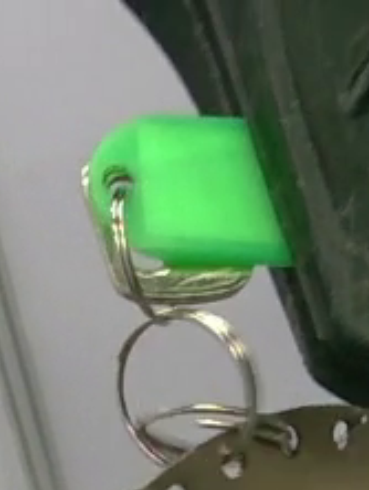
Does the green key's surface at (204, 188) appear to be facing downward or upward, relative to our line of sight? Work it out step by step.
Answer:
Normal (right, down, forward): x=0.26, y=-0.54, z=-0.80
Result: Up.
